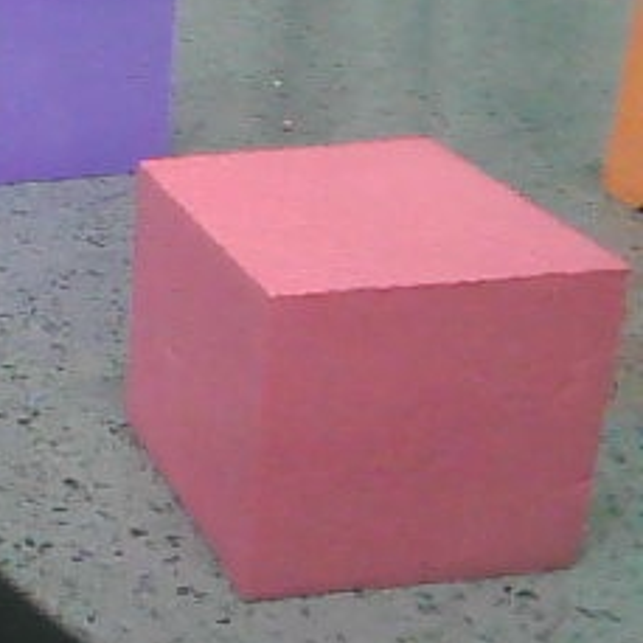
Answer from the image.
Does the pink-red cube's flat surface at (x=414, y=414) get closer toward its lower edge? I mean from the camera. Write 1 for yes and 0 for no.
0
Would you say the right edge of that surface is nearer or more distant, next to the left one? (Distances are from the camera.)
More distant
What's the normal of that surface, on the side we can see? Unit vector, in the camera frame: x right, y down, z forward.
(0.40, 0.46, -0.80)
